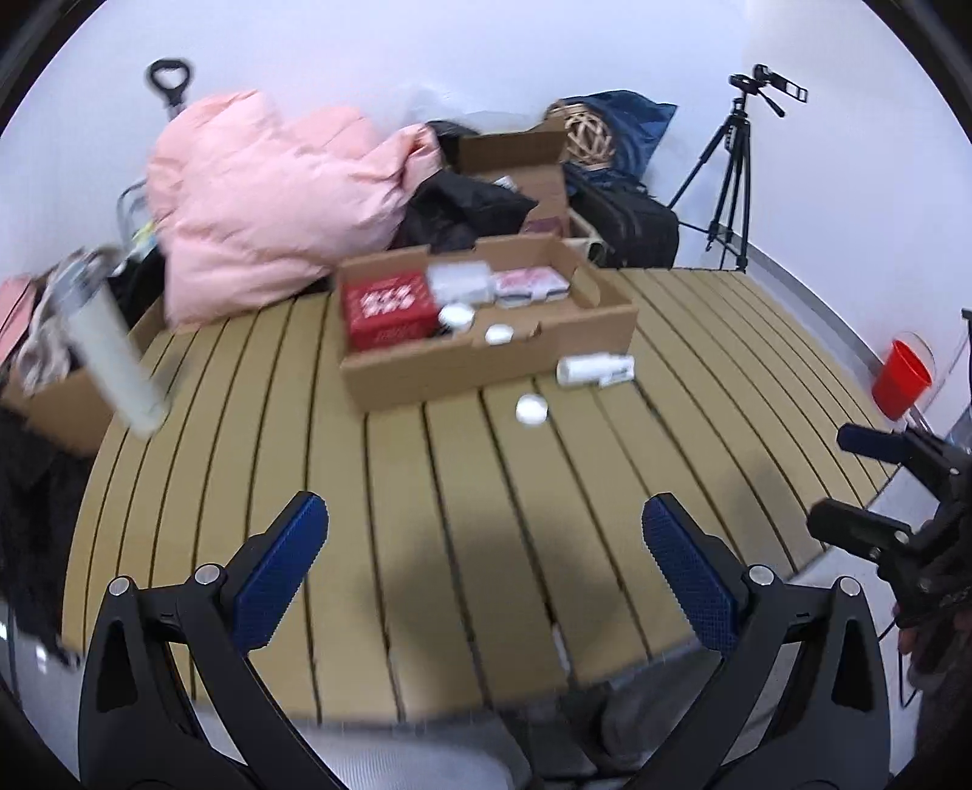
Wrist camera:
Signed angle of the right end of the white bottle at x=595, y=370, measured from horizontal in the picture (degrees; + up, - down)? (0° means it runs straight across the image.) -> 4
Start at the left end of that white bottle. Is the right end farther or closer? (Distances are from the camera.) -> Farther.
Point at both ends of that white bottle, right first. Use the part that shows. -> x=635, y=367 and x=555, y=373
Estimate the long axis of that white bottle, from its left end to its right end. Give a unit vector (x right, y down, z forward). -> (0.95, -0.09, 0.31)
